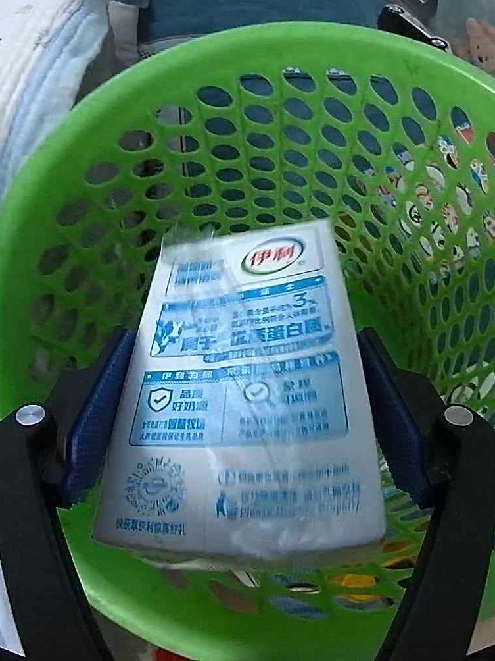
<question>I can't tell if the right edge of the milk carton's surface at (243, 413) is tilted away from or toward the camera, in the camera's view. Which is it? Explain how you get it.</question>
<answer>Normal (right, down, forward): (-0.18, -0.57, -0.80)
Result: Toward the camera</answer>
